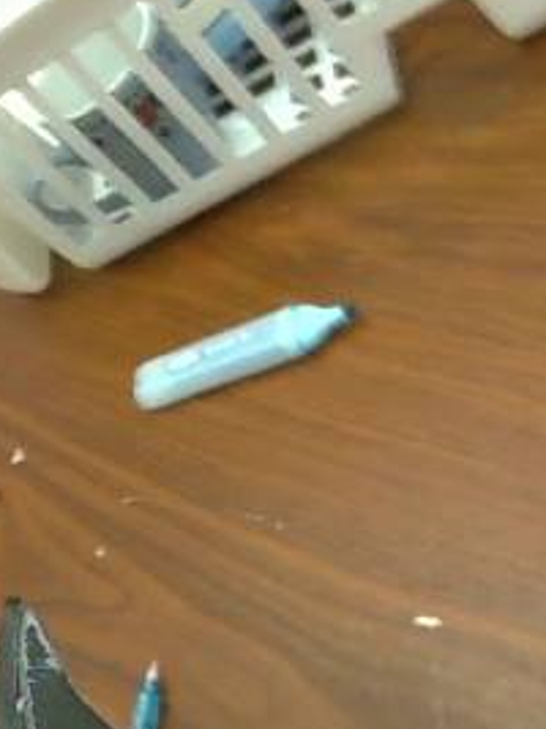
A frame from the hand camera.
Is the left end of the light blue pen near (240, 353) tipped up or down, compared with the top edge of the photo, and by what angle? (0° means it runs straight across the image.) 21° down
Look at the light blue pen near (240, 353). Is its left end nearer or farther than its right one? farther
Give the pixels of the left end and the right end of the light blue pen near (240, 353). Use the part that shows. (132, 393) and (353, 310)
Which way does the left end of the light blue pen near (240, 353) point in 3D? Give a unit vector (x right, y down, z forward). (-0.89, 0.32, 0.34)
